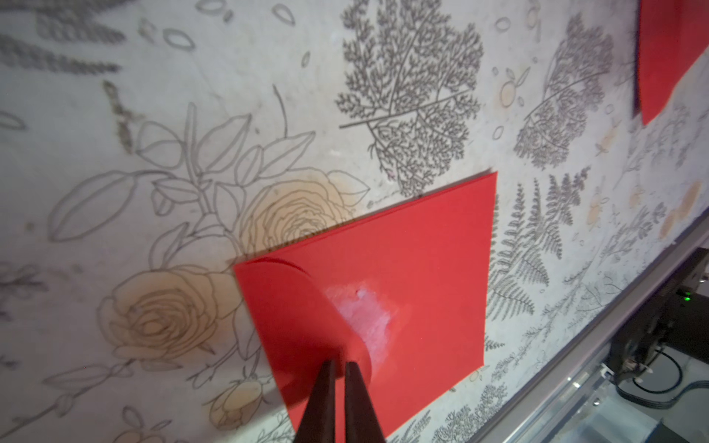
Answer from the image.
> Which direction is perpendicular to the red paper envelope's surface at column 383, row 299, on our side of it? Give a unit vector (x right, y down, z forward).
x=0.47, y=0.24, z=-0.85
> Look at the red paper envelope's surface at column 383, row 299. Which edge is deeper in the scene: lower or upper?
the lower edge
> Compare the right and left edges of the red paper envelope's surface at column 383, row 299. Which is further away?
the right edge
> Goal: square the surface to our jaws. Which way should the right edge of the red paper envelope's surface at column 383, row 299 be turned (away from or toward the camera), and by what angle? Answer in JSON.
{"turn": "toward", "degrees": 26}
